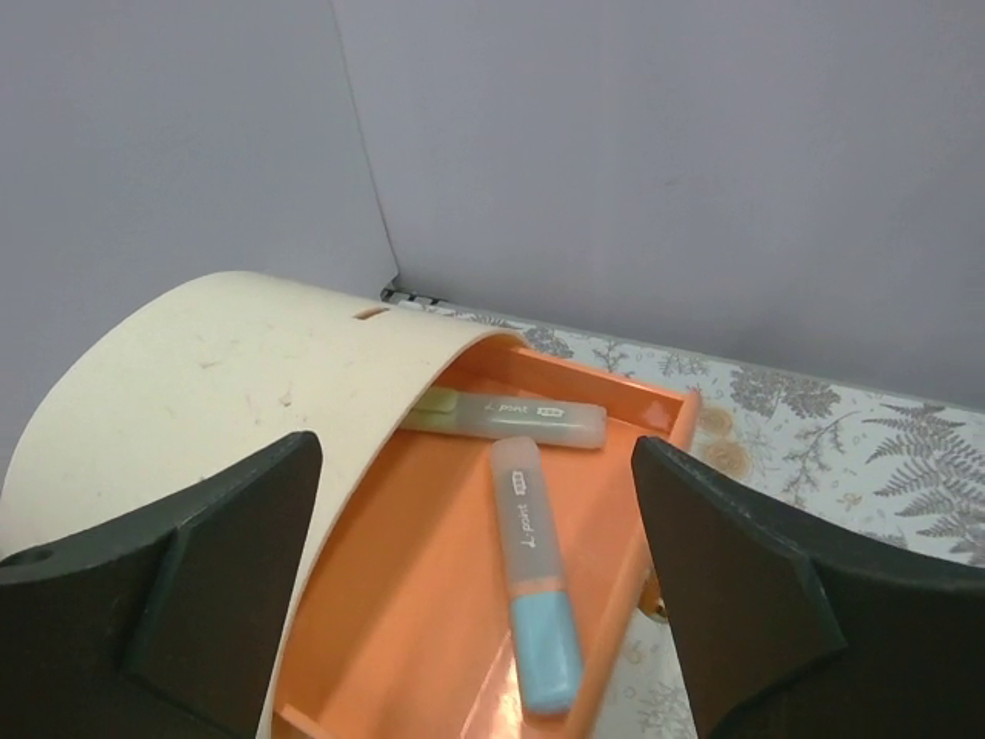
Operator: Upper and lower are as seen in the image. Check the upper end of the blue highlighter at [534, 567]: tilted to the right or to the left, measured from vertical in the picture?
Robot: To the left.
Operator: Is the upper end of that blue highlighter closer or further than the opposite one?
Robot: Further.
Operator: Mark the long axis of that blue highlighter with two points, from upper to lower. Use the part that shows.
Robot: [514, 437] and [555, 715]
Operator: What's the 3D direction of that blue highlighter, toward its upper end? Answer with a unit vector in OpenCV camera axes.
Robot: x=-0.09, y=-0.69, z=0.72
